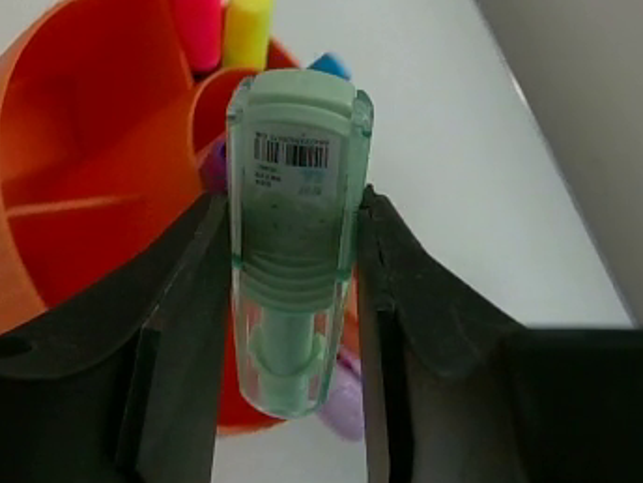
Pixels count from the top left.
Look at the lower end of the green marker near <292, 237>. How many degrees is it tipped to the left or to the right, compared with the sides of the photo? to the left by 3°
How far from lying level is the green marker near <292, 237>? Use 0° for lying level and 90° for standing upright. 42°
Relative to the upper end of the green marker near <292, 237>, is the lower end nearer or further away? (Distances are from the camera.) further away
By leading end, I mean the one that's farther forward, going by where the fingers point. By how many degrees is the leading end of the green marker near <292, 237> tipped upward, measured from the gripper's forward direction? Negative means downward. 68
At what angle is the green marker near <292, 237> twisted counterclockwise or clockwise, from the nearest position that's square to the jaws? clockwise by 4°
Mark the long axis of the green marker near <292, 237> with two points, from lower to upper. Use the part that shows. <282, 416> and <302, 69>
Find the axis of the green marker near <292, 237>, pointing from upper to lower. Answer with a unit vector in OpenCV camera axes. [-0.06, 0.79, 0.61]
